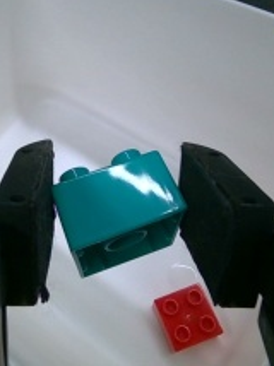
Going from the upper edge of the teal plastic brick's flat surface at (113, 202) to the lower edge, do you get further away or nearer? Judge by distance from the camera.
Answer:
nearer
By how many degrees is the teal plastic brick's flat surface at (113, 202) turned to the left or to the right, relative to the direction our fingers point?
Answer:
4 deg to the left
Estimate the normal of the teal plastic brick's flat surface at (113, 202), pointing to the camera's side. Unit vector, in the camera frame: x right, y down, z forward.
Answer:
[0.08, -0.41, -0.91]
